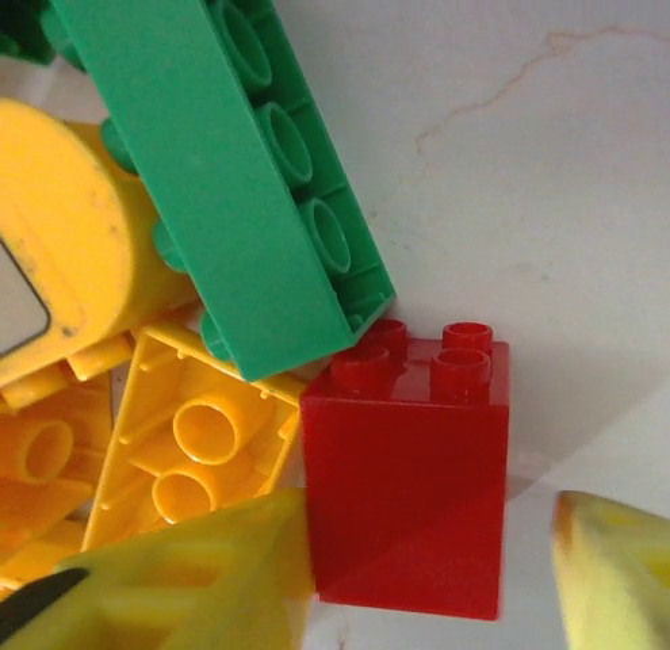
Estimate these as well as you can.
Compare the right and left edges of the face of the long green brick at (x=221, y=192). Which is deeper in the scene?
left
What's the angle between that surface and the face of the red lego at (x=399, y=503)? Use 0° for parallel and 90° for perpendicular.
3 deg
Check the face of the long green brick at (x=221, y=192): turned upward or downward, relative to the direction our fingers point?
up
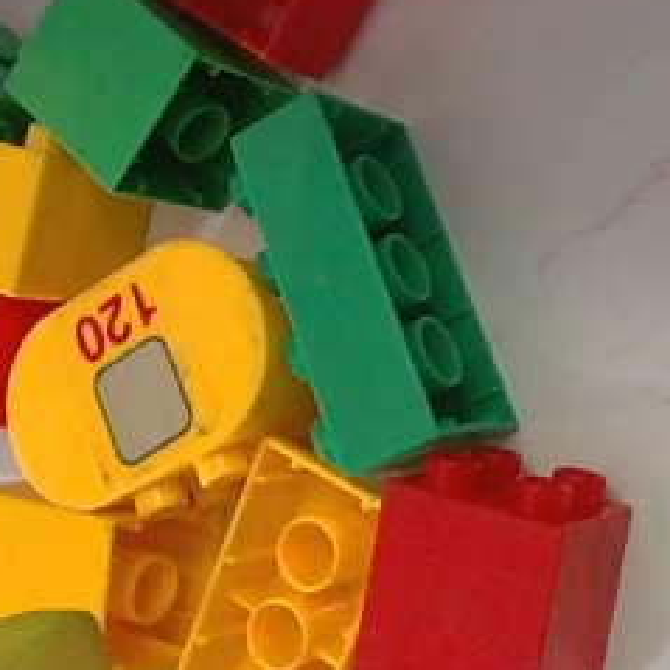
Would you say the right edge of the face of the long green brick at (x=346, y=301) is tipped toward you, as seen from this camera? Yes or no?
yes
